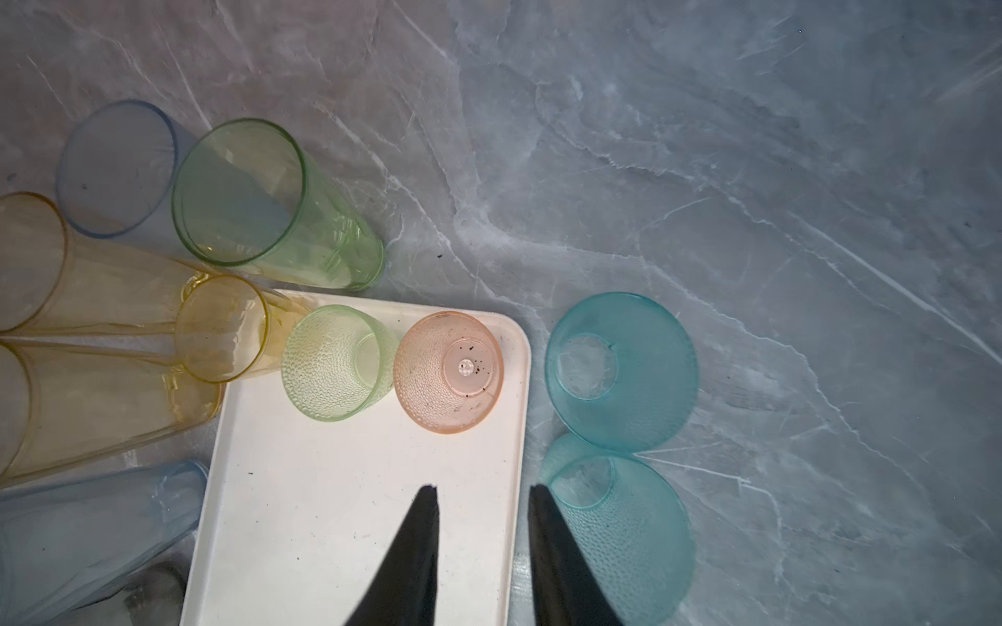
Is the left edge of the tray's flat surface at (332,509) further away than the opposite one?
yep
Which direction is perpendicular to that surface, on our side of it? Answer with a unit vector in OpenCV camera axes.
(-0.08, -0.12, -0.99)
